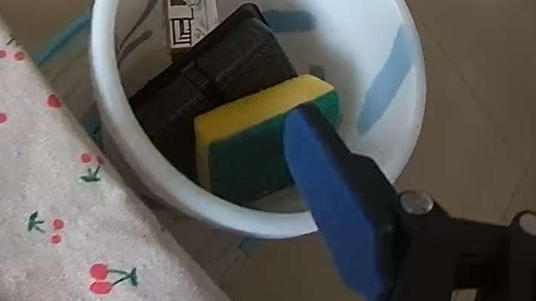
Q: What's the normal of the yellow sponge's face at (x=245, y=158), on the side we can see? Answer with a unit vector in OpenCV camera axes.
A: (0.48, 0.43, -0.76)
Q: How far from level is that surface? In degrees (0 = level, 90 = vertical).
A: 39 degrees
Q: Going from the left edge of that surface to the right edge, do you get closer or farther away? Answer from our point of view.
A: Farther away
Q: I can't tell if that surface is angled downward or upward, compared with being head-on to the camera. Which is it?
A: Downward
